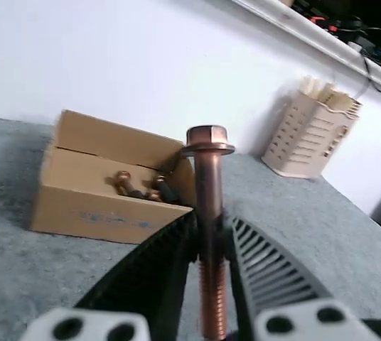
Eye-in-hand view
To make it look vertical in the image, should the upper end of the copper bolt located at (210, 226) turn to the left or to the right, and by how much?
turn it right by 3 degrees

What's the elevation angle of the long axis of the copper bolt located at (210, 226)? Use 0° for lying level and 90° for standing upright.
52 degrees

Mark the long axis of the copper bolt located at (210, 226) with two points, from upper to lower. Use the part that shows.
(206, 125) and (215, 340)

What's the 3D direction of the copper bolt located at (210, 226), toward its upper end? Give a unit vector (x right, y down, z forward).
[-0.04, -1.00, 0.02]

